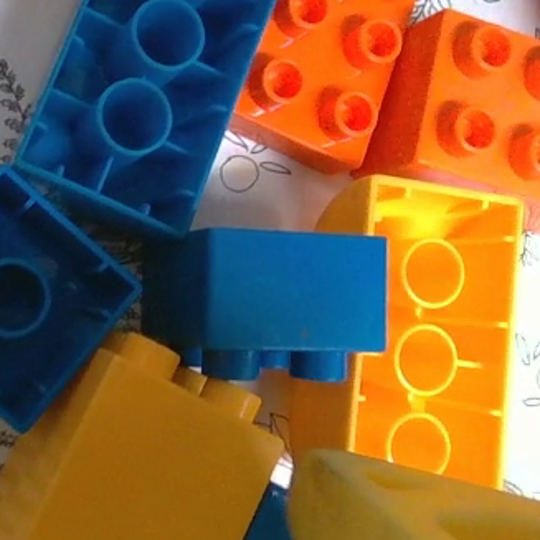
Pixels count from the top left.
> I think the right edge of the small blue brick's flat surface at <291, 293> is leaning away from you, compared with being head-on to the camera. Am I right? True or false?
true
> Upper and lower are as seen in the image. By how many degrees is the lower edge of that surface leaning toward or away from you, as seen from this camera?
2 degrees away
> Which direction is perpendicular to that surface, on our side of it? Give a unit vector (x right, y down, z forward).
(0.48, 0.01, -0.88)
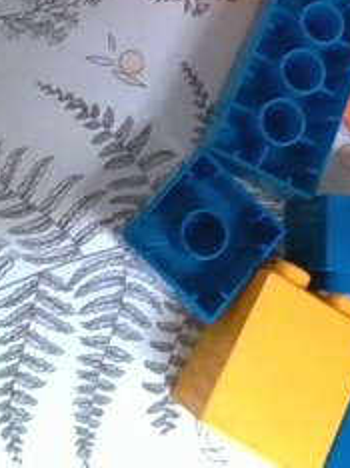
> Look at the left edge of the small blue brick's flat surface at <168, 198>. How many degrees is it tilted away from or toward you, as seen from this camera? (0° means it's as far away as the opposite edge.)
15 degrees toward
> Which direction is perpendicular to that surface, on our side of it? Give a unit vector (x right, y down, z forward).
(0.26, -0.02, -0.97)
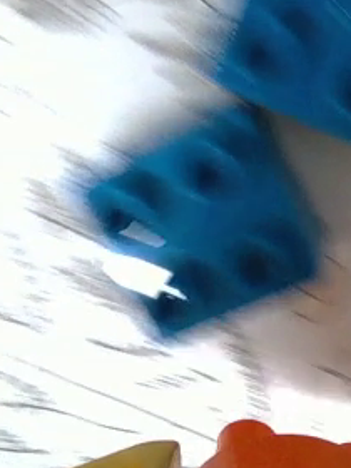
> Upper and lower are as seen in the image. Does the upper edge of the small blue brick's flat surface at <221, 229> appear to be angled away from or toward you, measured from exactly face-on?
toward
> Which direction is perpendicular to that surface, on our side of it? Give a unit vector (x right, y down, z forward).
(-0.17, 0.23, -0.96)
